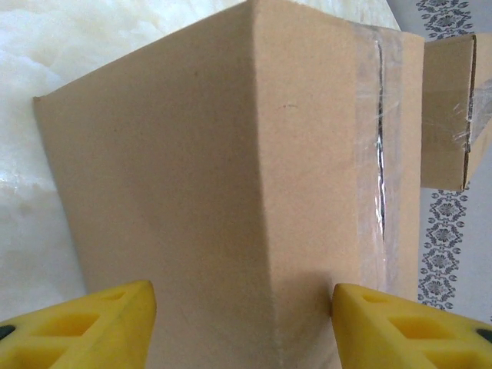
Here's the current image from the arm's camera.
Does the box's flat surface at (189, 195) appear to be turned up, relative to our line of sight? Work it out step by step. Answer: Normal (right, down, forward): x=-0.67, y=0.23, z=-0.71
Result: no
